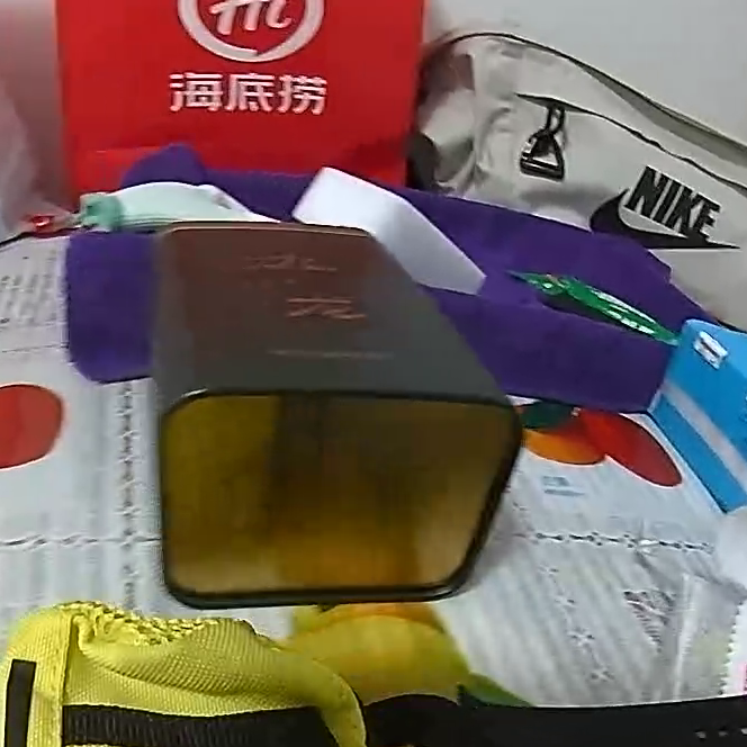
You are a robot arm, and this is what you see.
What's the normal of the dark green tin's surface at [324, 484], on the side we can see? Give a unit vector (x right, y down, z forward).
(0.25, 0.49, -0.83)
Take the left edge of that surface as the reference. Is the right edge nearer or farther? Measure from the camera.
farther
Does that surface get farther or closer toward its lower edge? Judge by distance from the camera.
farther
